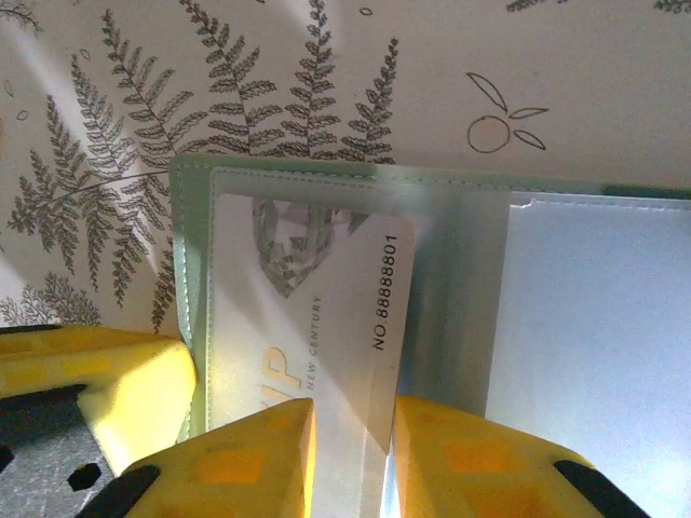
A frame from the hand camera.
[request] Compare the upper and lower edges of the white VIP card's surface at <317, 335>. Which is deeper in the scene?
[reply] lower
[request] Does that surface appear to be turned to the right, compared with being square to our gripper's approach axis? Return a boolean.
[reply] false
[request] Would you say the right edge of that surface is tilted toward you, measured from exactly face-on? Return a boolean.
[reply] true
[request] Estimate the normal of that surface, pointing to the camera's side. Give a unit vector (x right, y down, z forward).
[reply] x=-0.46, y=0.10, z=-0.88
